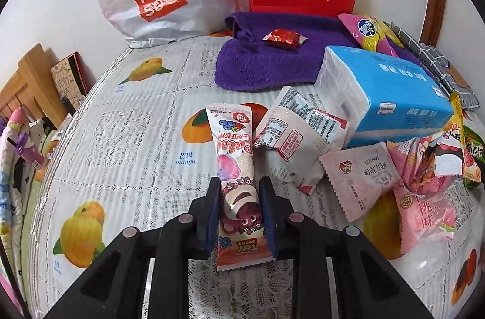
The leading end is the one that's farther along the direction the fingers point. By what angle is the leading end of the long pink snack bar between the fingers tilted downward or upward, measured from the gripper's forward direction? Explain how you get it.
Ends: upper x=229, y=102; lower x=245, y=268
Axis, lower to upper (right, down, forward): (-0.11, -0.91, 0.40)
Fingers: (-0.03, -0.38, 0.92)
Result: up by 44 deg
